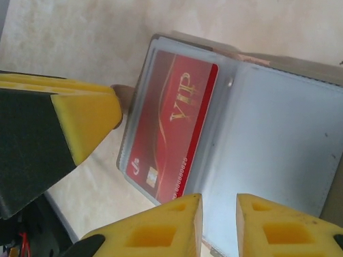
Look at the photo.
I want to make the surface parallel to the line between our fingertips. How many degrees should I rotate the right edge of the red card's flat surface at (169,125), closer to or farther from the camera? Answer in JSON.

{"turn": "farther", "degrees": 38}

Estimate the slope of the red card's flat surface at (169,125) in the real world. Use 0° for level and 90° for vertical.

2 degrees

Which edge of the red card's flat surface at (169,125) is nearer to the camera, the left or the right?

Right

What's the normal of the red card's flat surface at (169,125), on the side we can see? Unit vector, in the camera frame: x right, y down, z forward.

(-0.74, -0.01, -0.67)

